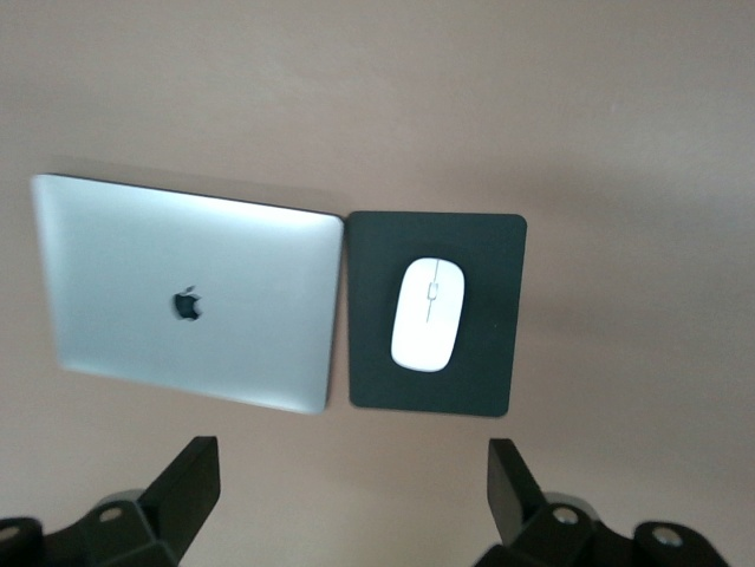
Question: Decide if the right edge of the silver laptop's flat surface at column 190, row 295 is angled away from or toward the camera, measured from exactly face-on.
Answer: toward

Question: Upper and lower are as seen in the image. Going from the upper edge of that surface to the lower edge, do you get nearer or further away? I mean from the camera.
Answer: further away

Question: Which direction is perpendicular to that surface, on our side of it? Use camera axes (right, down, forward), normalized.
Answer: [-0.13, 0.31, -0.94]

